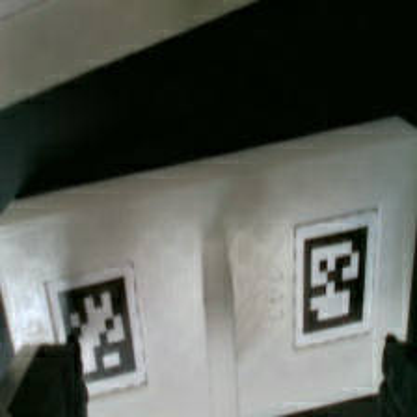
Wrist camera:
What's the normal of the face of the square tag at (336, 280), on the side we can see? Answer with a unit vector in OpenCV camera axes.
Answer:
[0.06, 0.36, -0.93]
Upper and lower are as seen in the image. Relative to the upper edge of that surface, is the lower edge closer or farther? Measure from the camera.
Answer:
farther
